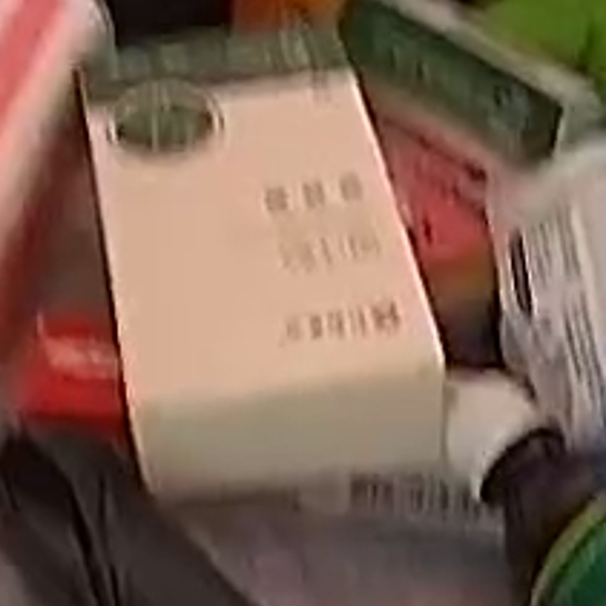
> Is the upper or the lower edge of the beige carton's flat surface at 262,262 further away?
upper
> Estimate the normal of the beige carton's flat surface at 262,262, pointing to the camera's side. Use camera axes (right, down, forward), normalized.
x=-0.02, y=-0.70, z=-0.72
